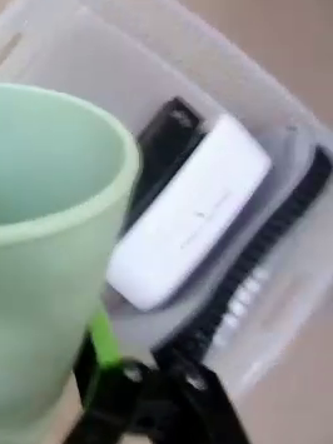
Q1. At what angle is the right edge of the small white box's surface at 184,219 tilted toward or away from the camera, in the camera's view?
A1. 15° away from the camera

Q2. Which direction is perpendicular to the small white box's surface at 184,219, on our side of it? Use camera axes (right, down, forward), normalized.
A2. (0.23, 0.00, -0.97)

